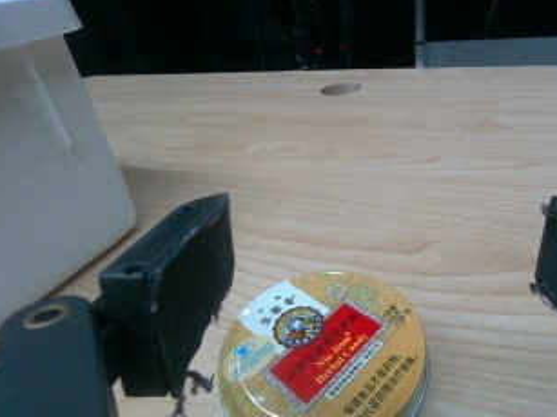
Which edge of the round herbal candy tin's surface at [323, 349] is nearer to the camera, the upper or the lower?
The lower edge.
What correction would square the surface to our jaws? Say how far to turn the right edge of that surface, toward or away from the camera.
Turn it away from the camera by 7°.
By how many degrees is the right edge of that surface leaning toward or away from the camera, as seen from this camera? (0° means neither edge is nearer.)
Toward the camera by 11°.
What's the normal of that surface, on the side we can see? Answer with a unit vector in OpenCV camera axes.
x=-0.20, y=-0.82, z=-0.53
